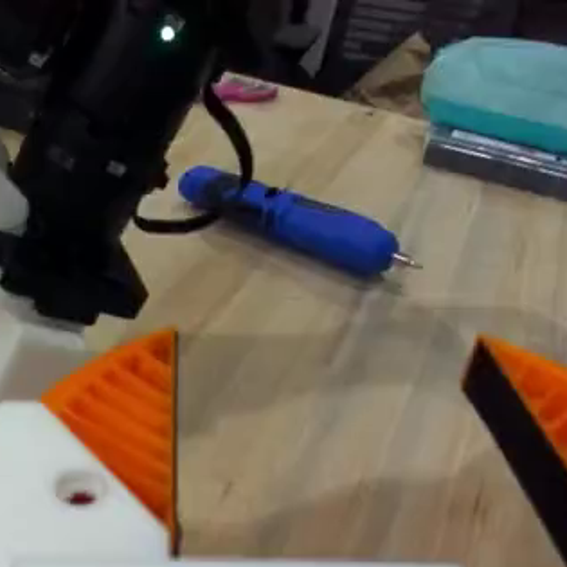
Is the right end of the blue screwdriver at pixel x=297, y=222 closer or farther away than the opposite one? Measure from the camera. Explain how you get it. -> Ends: right x=418, y=271; left x=181, y=176
Axis, left to right (right, down, forward): [0.85, 0.40, -0.33]
Result: Closer
